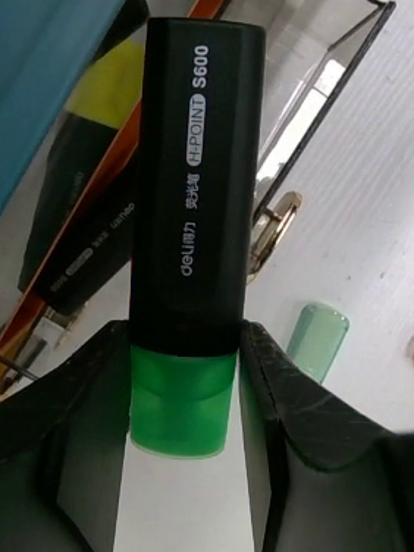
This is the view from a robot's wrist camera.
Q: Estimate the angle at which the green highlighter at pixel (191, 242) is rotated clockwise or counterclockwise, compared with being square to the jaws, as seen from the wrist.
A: 5 degrees CW
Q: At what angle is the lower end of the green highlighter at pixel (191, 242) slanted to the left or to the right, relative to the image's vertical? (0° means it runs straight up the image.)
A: 4 degrees left
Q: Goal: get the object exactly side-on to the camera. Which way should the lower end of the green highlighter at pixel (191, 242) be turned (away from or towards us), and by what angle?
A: Turn it 20 degrees towards us
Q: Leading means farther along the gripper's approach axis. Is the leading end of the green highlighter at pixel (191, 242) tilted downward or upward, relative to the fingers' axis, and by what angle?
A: 59 degrees up
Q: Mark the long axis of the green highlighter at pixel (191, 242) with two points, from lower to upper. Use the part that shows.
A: (177, 457) and (205, 20)
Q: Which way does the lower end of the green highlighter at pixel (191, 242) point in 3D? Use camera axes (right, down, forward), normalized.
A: (-0.07, 0.93, 0.36)
